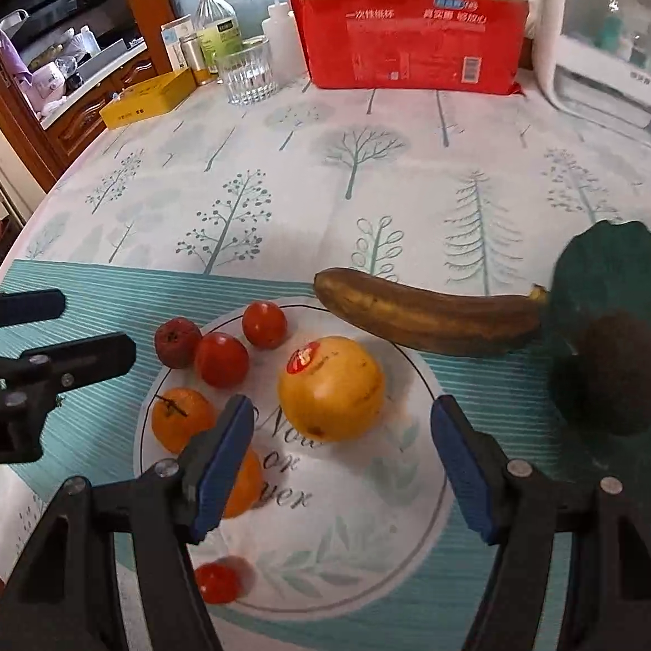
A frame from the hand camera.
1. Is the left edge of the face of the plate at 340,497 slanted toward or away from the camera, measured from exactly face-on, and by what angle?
Away by 7 degrees.
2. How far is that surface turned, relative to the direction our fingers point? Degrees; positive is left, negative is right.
9
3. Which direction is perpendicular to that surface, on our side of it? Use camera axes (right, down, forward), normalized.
x=-0.15, y=-0.45, z=-0.88
